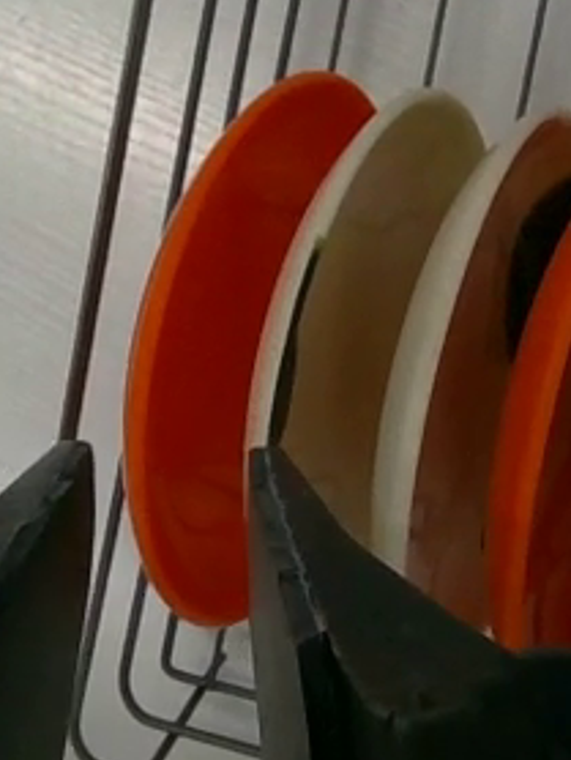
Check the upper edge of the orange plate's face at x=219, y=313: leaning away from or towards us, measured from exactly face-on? towards
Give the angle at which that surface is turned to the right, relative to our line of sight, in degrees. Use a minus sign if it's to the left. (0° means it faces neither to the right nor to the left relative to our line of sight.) 44
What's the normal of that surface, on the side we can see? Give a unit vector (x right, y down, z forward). x=0.74, y=0.16, z=-0.66
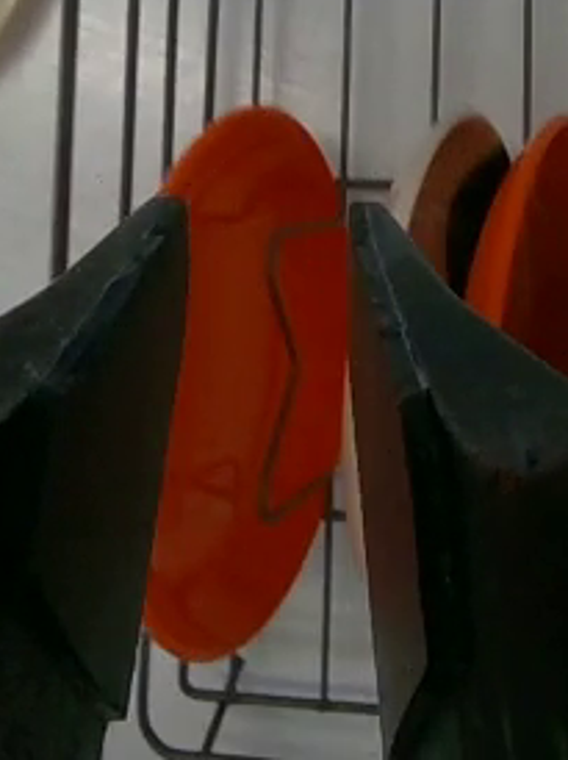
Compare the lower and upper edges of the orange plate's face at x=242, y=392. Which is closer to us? upper
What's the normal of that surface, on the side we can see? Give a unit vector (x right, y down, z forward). x=0.83, y=0.16, z=-0.53
